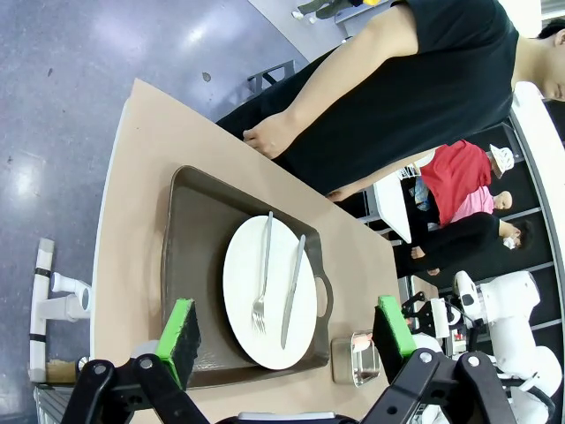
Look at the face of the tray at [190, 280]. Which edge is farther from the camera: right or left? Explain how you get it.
Normal (right, down, forward): x=0.76, y=-0.25, z=-0.60
Result: Right
